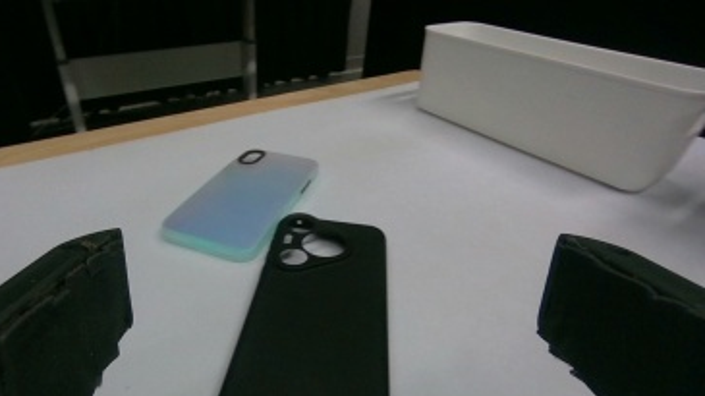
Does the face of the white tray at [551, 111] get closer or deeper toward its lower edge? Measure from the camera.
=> Deeper.
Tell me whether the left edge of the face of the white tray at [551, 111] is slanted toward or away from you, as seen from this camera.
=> Away.
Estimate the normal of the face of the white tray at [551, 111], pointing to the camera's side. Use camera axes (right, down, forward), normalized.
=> [-0.73, 0.32, -0.60]
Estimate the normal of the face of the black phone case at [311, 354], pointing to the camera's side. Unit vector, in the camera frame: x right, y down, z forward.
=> [0.12, -0.85, -0.51]
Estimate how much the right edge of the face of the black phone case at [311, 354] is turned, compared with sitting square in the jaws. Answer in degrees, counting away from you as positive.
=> 2
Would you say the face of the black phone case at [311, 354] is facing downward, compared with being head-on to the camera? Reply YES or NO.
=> NO
